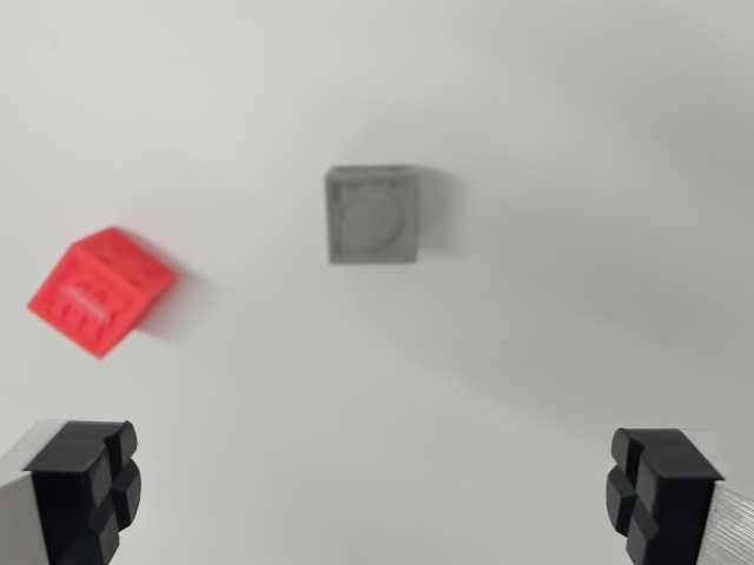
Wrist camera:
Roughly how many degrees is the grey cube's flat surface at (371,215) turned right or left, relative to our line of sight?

1° left

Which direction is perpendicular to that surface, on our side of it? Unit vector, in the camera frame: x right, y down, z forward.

x=0.00, y=0.23, z=-0.97

